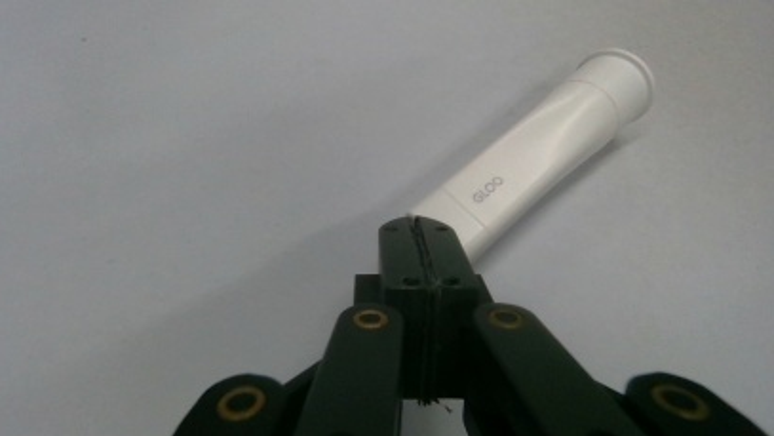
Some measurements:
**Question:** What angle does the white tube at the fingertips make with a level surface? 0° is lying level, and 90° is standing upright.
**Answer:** 11°

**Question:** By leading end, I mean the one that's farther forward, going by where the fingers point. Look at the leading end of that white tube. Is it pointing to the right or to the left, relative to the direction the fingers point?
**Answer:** to the right

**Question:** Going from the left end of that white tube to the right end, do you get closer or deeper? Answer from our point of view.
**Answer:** deeper

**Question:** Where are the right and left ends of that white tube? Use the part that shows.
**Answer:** (642, 63) and (436, 242)

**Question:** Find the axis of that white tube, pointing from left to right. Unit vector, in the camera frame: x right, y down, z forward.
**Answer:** [0.76, -0.63, 0.17]

